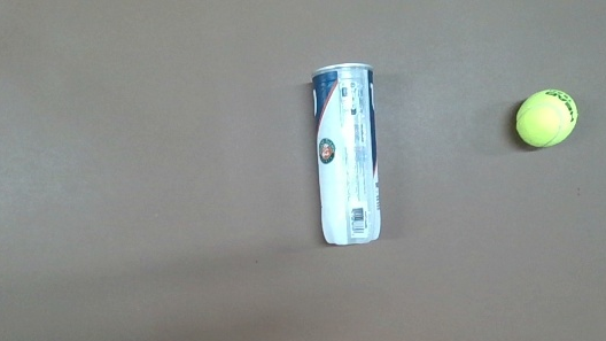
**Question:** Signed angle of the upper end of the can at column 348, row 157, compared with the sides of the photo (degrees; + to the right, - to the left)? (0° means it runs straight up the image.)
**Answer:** -3

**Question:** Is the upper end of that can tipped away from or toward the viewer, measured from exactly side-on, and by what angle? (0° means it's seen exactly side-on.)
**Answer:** 2 degrees away

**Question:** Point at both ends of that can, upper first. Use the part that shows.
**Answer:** column 344, row 63 and column 352, row 243

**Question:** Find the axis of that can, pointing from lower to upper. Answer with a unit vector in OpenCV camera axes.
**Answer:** x=-0.07, y=-1.00, z=0.02

